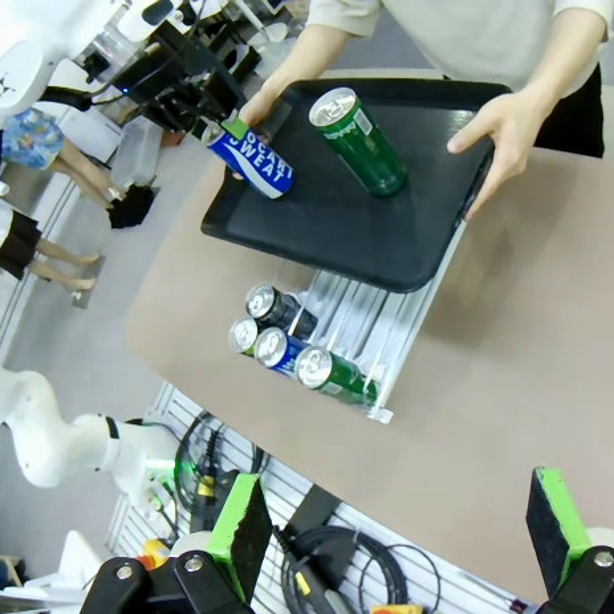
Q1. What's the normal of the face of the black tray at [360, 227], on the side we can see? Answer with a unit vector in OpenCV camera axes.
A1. (-0.56, -0.34, -0.76)

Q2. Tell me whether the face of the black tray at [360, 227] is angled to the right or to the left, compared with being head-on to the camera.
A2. left

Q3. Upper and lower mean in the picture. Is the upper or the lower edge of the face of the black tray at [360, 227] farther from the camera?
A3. upper

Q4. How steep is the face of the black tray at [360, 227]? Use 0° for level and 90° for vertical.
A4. 1 degree

